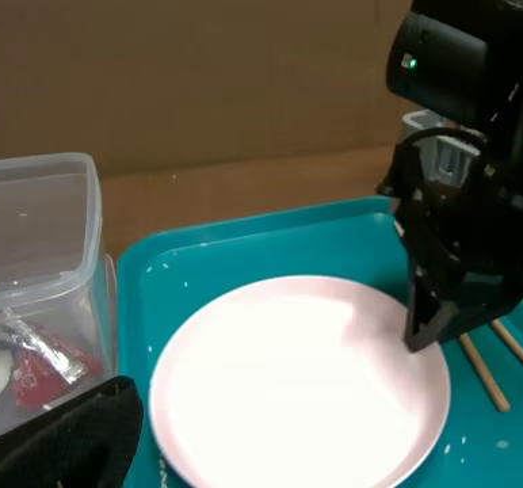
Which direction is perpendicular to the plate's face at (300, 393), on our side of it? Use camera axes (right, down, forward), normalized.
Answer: (-0.06, -0.82, -0.56)
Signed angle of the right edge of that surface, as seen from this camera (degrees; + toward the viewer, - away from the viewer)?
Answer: 2
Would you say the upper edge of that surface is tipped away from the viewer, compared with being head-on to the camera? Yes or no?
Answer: yes
